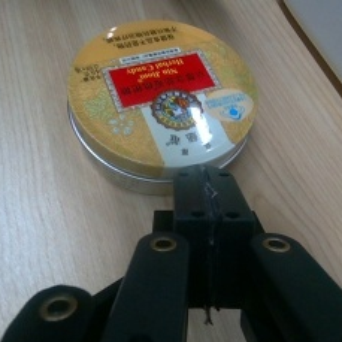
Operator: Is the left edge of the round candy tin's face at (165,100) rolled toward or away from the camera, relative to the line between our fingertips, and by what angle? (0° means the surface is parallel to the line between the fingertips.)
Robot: 5° toward the camera
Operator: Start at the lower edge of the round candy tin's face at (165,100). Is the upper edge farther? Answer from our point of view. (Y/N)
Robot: Y
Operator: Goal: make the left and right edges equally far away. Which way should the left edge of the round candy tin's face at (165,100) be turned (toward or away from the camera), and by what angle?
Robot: Turn it 7° away from the camera
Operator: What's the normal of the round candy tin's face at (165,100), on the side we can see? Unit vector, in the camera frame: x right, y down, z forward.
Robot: [0.11, -0.44, -0.89]
